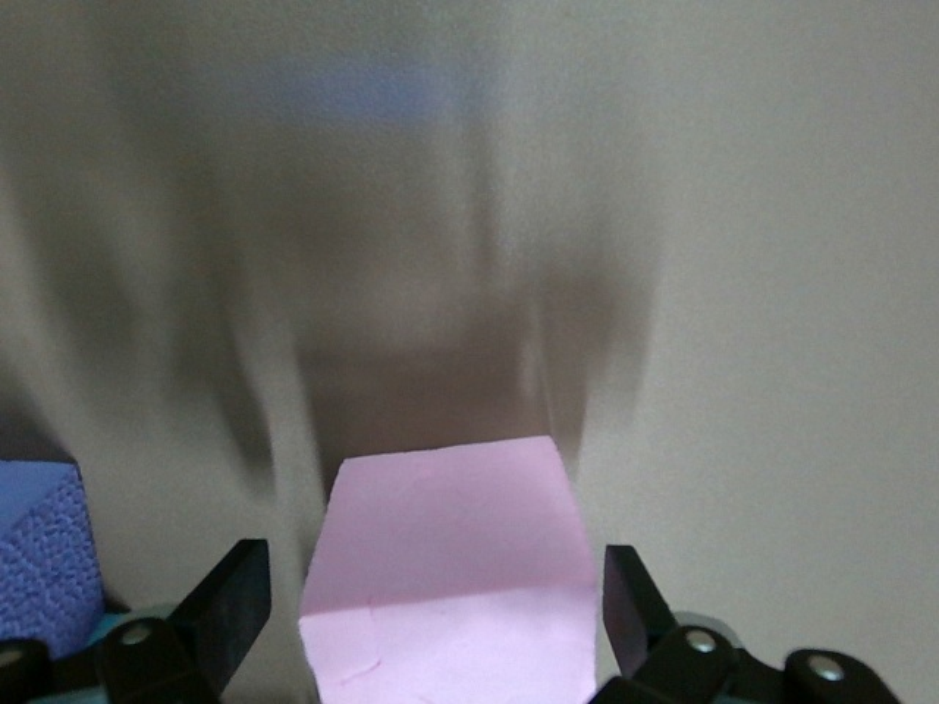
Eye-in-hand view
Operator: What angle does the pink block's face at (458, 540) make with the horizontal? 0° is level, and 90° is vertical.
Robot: 89 degrees
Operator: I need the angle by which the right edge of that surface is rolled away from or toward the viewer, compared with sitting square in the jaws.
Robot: 4 degrees toward
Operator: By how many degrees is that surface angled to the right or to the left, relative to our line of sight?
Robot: 9 degrees left
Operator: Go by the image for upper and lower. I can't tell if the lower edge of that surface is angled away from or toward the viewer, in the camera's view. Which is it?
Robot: Toward
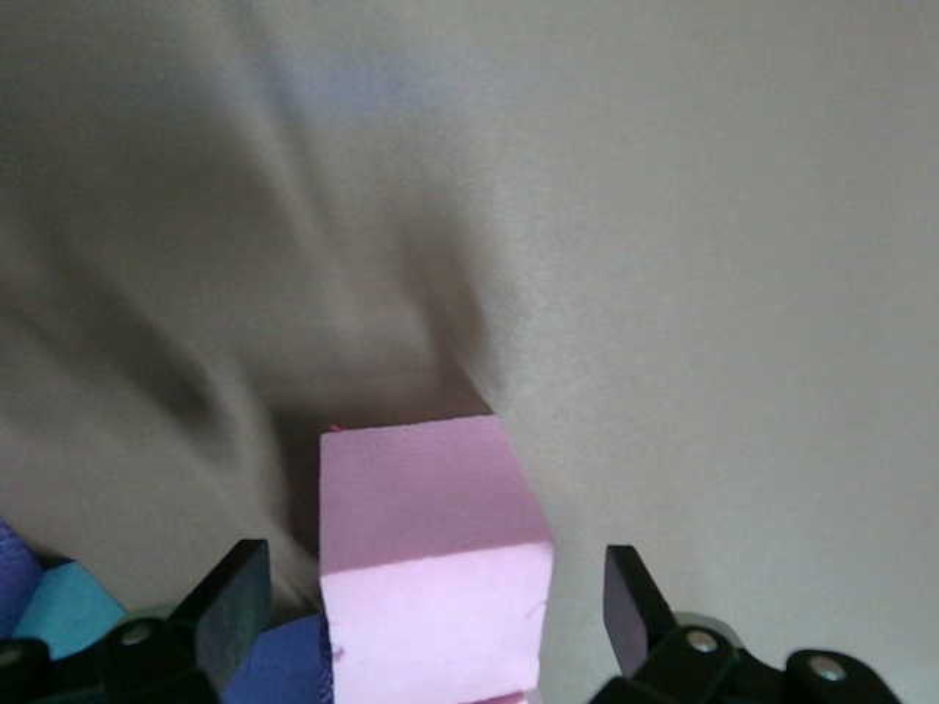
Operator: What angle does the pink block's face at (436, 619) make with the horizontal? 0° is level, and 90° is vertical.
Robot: 1 degree
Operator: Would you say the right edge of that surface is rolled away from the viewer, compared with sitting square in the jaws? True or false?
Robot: True
